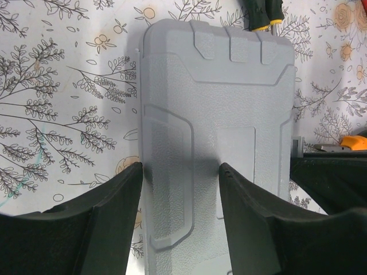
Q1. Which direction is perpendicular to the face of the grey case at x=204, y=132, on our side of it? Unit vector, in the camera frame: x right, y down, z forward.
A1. (0.38, 0.10, -0.92)

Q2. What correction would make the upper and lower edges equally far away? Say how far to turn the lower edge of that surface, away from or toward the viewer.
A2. turn it 5 degrees toward the viewer

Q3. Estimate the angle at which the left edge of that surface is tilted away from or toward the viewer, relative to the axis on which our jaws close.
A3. 22 degrees toward the viewer

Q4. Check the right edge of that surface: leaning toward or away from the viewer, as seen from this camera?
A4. away from the viewer

